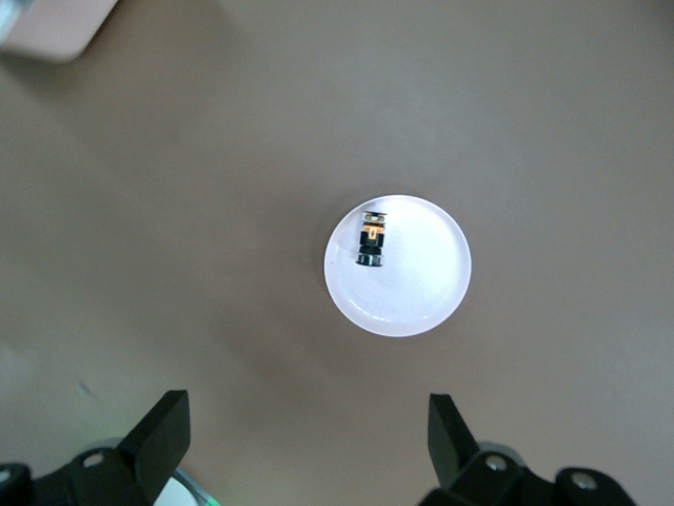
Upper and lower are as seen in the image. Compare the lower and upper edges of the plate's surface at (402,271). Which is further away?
Lower
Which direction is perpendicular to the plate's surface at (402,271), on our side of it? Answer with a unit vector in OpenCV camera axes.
x=-0.11, y=0.20, z=-0.97
